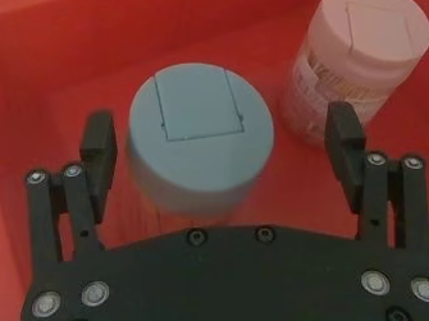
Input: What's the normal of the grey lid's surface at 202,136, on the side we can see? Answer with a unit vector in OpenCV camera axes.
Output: x=0.13, y=-0.42, z=-0.90
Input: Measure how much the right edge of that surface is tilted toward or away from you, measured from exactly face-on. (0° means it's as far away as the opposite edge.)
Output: away by 7 degrees
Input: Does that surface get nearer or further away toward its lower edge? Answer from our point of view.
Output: nearer
